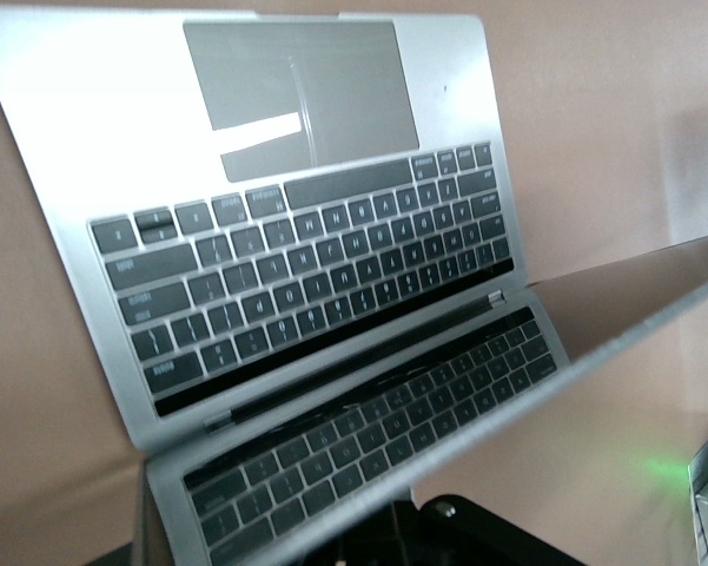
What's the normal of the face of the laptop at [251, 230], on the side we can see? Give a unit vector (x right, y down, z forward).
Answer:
(0.50, 0.02, -0.87)
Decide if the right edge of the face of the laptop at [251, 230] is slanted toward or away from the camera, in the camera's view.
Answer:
away
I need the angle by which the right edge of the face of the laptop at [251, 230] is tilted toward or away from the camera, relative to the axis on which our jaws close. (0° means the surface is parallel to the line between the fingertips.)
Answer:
33 degrees away
